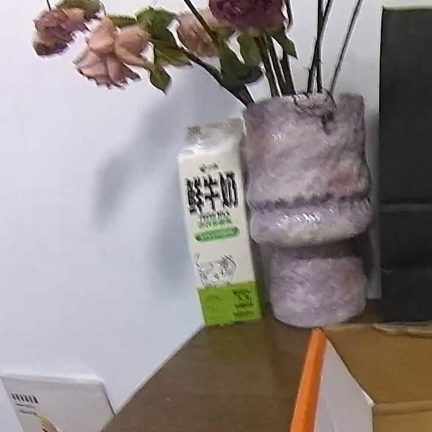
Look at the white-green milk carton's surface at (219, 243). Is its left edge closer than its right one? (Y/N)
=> N
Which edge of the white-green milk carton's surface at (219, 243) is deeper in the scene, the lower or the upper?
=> Lower.
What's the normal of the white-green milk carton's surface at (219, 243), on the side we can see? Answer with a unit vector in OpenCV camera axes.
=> (-0.26, 0.15, -0.95)
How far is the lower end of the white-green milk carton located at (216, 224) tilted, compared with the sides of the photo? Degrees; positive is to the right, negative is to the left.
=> 7
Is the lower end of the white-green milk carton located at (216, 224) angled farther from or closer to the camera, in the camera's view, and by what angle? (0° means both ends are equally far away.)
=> 8° farther.
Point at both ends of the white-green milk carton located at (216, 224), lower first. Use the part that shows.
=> (232, 324) and (207, 124)
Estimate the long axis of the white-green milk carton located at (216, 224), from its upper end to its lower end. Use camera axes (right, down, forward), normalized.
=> (0.15, 0.98, 0.11)
